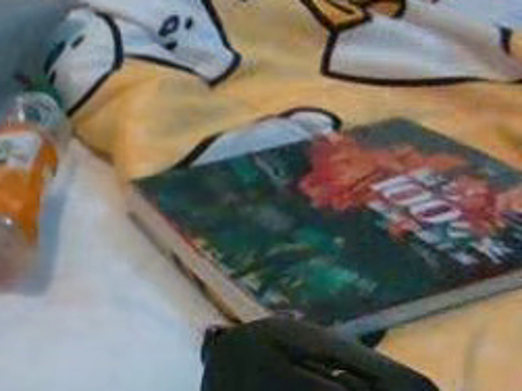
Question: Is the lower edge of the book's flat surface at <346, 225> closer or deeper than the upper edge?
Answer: Closer.

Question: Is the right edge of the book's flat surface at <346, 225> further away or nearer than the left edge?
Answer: Further away.

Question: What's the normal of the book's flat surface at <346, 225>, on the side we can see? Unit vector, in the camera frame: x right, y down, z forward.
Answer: (0.18, -0.84, -0.50)

